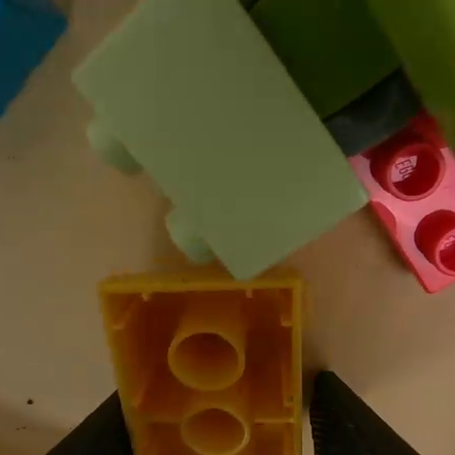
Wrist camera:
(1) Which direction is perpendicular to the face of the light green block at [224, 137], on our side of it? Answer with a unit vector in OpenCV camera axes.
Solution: [-0.10, 0.31, -0.95]
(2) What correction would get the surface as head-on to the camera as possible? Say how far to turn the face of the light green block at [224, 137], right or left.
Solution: turn it right by 6 degrees
